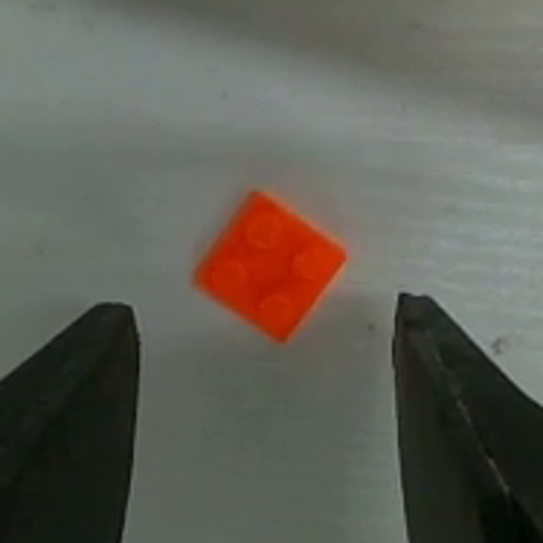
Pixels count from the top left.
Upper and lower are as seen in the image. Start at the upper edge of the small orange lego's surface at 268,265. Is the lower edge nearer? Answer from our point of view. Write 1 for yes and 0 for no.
0
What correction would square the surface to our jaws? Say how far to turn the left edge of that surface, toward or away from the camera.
turn it toward the camera by 1°
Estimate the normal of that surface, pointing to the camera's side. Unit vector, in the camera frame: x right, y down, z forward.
[-0.06, 0.20, -0.98]
